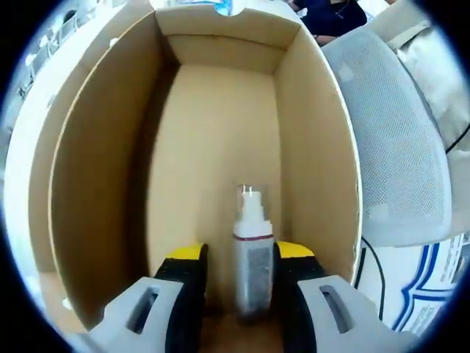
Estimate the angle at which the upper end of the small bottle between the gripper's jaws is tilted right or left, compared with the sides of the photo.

3° left.

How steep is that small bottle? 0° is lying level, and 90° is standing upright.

14°.

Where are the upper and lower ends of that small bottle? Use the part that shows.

(250, 185) and (257, 319)

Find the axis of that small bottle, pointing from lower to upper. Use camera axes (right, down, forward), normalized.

(-0.03, -0.91, 0.41)

